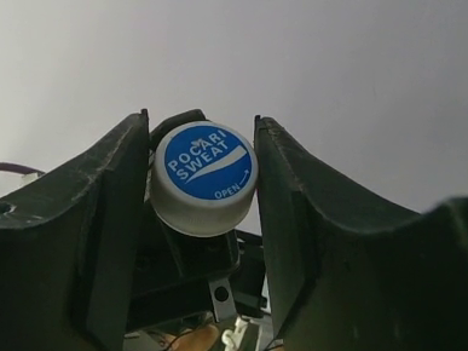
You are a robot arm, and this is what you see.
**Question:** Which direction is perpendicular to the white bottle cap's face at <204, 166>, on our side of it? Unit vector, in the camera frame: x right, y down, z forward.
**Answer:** x=0.02, y=-0.46, z=-0.89

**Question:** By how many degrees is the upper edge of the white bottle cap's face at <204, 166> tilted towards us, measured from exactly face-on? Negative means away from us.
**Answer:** -29

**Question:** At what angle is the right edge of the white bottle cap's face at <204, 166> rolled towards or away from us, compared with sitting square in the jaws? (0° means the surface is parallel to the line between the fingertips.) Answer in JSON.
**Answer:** {"direction": "towards", "degrees": 2}

